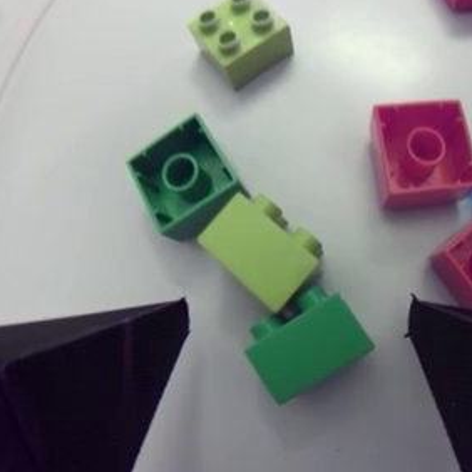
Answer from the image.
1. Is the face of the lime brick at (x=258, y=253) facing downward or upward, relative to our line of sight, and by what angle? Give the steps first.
Normal (right, down, forward): (-0.23, -0.16, -0.96)
Result: 6 deg upward
